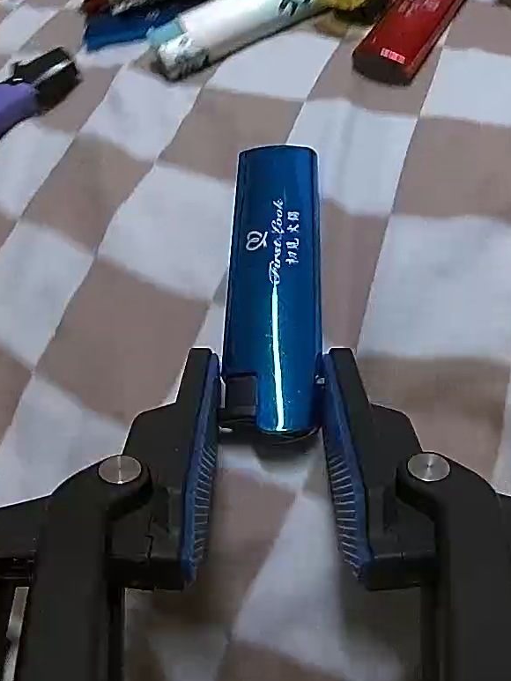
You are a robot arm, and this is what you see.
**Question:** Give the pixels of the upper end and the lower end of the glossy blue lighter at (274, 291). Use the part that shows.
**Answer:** (283, 145) and (266, 437)

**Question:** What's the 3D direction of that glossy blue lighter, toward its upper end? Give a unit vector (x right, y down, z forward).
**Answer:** (0.07, -0.93, 0.37)

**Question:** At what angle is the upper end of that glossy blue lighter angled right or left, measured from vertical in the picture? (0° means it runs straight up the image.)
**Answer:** 3 degrees right

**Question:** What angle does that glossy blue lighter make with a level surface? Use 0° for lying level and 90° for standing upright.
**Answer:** 0 degrees

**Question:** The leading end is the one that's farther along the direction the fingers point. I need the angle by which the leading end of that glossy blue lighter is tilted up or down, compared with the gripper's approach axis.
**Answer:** 42 degrees up

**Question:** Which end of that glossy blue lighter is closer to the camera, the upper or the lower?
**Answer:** lower

